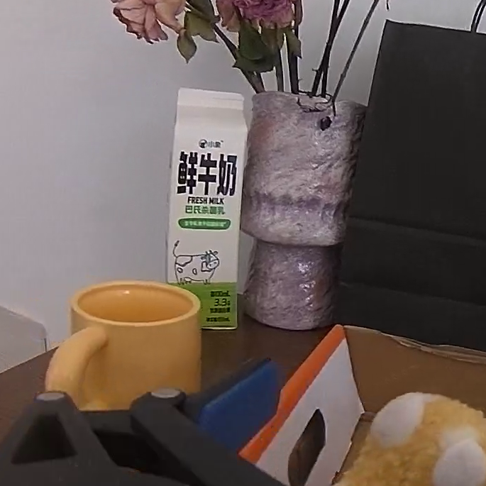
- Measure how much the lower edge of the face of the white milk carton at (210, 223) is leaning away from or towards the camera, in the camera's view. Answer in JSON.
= {"direction": "away", "degrees": 9}
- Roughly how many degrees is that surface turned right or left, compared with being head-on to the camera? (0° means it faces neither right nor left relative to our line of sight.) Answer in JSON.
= {"direction": "right", "degrees": 7}
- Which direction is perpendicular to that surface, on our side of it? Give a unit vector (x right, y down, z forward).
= [0.18, 0.19, -0.97]
